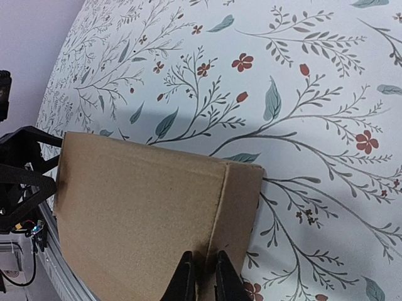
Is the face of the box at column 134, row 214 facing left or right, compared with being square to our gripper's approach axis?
Left.
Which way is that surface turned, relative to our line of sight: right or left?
Left.
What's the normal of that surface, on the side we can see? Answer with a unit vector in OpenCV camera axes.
(-0.51, -0.11, -0.85)
